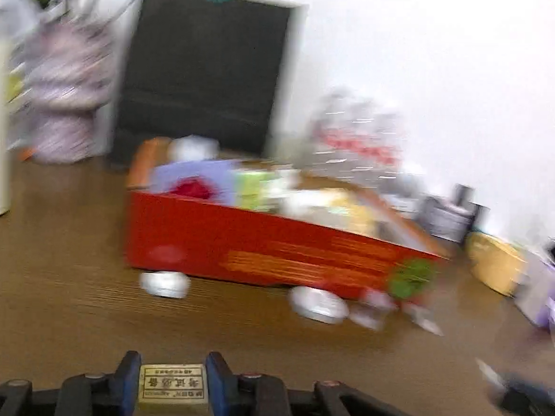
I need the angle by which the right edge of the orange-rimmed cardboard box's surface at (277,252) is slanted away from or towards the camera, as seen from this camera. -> Away from the camera by 16 degrees
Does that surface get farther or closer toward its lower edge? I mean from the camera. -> Farther
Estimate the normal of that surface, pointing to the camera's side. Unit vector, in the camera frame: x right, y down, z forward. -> (0.24, 0.39, -0.89)
